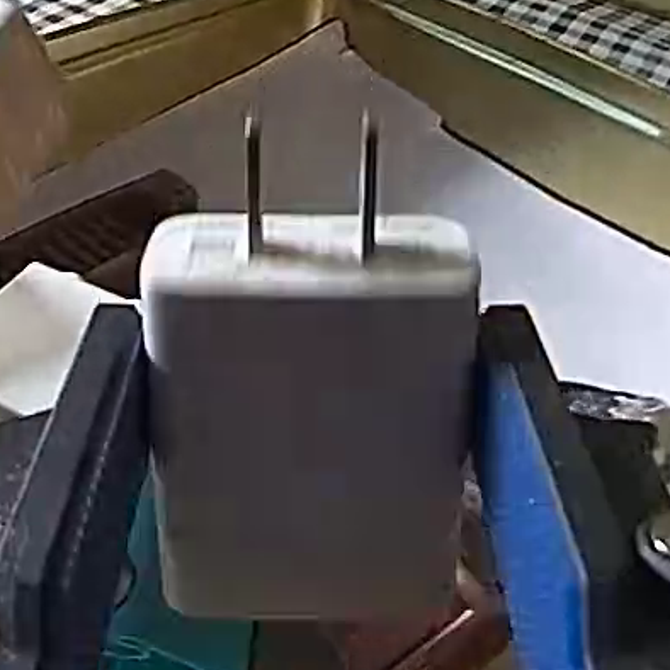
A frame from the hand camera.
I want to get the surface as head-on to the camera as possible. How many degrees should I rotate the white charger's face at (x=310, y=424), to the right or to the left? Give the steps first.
Normal (right, down, forward): [0.03, 0.27, -0.96]
Result: turn it left by 1°

